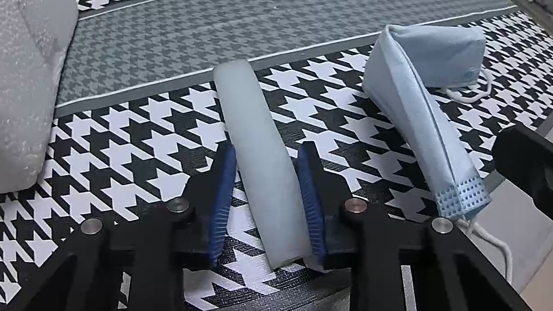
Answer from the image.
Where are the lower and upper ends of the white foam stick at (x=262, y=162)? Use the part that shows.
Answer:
(x=294, y=262) and (x=232, y=61)
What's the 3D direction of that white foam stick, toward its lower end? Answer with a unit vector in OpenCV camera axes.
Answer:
x=0.29, y=0.85, z=-0.44
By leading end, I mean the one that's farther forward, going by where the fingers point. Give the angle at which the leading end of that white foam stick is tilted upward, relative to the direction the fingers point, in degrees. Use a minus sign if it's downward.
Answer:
31
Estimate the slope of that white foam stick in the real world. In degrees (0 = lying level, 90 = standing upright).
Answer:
1 deg.
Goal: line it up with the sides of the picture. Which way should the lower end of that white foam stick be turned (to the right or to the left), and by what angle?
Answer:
Turn it left by 17 deg.
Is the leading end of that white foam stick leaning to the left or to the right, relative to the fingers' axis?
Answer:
Left.
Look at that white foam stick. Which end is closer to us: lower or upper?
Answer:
Lower.
